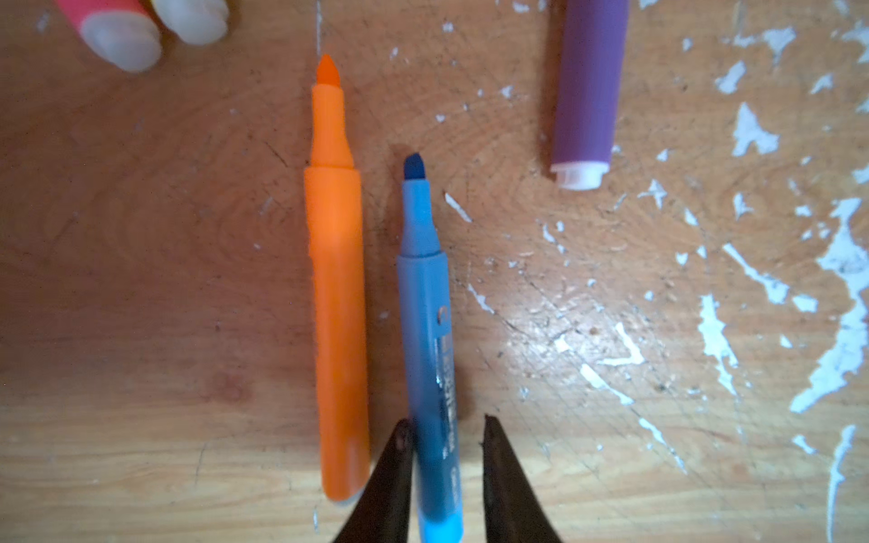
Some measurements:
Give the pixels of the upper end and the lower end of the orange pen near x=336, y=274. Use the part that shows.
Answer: x=326, y=55 and x=347, y=499
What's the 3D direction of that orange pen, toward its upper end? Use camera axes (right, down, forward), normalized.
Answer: (0.00, -0.98, -0.20)
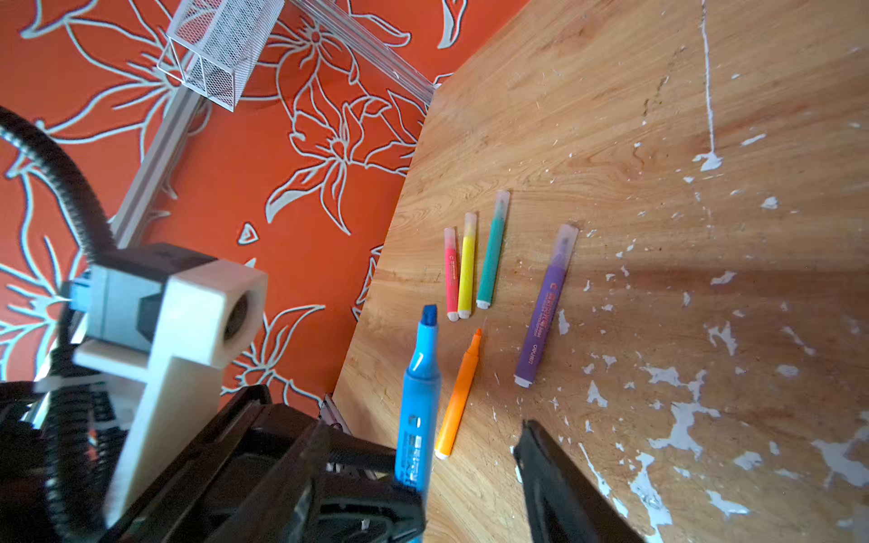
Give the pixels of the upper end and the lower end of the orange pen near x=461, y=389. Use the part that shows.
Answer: x=480, y=328 and x=440, y=458
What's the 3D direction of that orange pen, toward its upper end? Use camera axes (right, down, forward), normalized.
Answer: (0.33, -0.93, 0.14)
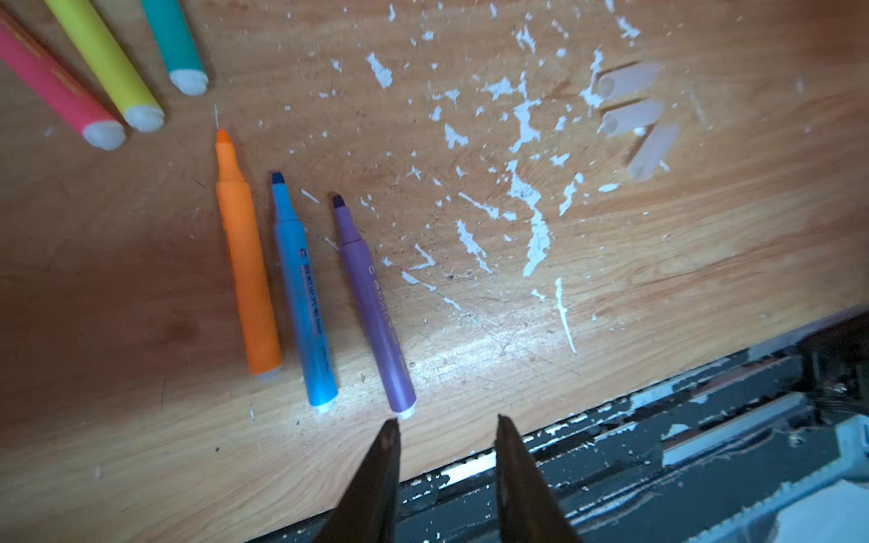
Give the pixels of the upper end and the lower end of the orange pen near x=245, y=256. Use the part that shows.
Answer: x=221, y=129 and x=268, y=374
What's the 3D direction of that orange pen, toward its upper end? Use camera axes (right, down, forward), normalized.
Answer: (-0.18, -0.98, -0.07)
